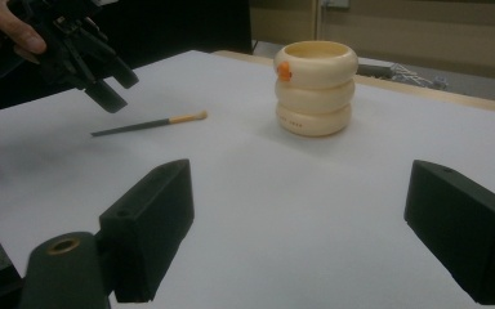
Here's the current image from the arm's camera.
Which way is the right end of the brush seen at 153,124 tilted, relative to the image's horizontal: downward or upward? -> Upward
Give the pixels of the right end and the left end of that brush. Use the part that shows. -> 207,114 and 91,135
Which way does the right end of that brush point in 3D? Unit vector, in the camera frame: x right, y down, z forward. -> [0.98, -0.20, 0.07]
